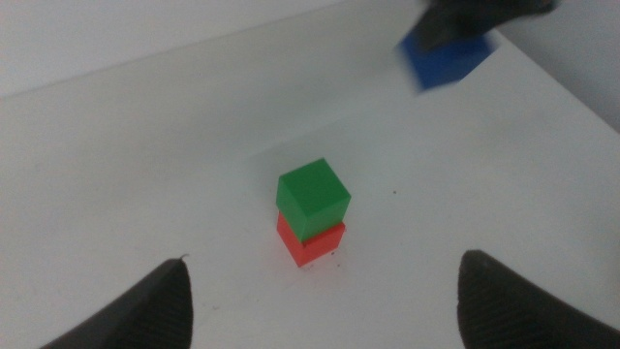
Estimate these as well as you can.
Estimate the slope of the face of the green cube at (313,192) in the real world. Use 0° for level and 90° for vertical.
2 degrees
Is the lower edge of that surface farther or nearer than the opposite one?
nearer
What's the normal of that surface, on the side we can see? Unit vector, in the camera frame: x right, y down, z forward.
x=0.07, y=-0.55, z=-0.83
